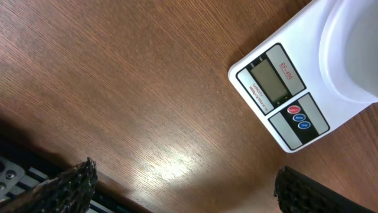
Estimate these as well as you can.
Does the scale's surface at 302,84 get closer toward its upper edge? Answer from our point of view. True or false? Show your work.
Normal (right, down, forward): [0.04, 0.43, -0.90]
Result: true
